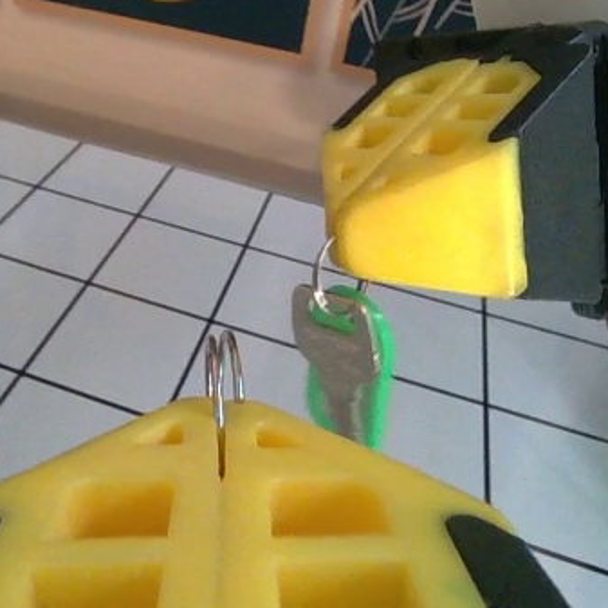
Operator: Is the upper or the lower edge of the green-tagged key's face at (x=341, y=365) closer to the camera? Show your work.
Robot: Normal (right, down, forward): x=-0.60, y=0.45, z=-0.66
Result: Upper
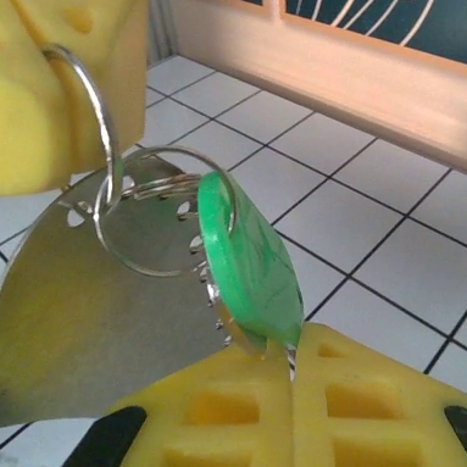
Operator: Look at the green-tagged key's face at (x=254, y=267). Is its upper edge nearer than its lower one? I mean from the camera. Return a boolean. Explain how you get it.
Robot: Normal (right, down, forward): x=0.85, y=-0.30, z=-0.43
Result: False
